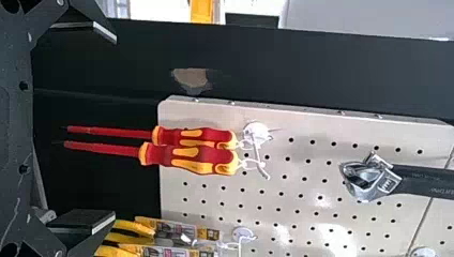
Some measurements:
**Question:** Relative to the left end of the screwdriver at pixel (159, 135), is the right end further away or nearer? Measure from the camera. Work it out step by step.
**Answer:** Ends: right (237, 140); left (65, 129)
Axis, left to right (right, down, forward): x=0.98, y=0.05, z=-0.20
Result: nearer

